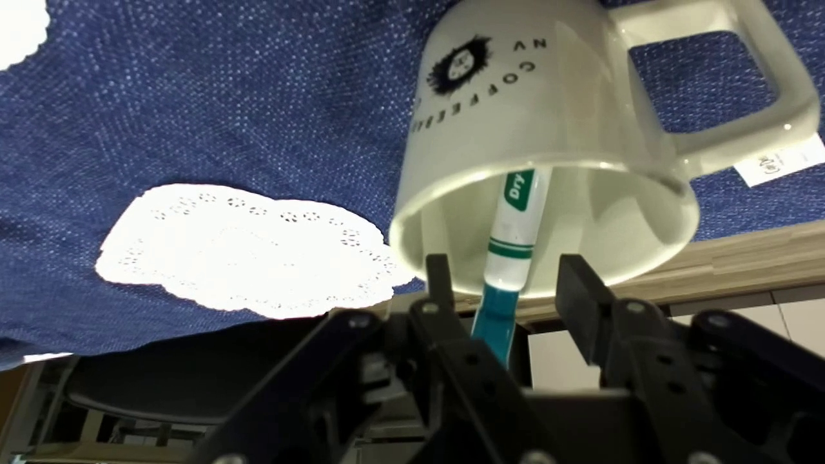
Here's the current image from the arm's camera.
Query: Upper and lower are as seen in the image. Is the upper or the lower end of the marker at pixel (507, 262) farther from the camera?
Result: lower
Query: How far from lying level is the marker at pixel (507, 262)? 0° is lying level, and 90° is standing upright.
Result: 51°
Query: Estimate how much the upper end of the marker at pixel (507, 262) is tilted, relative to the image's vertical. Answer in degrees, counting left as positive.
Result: -12
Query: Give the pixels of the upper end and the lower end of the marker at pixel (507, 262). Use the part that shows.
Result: (529, 164) and (485, 361)
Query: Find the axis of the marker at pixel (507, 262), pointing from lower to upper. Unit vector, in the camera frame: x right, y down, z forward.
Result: [0.17, -0.97, -0.18]
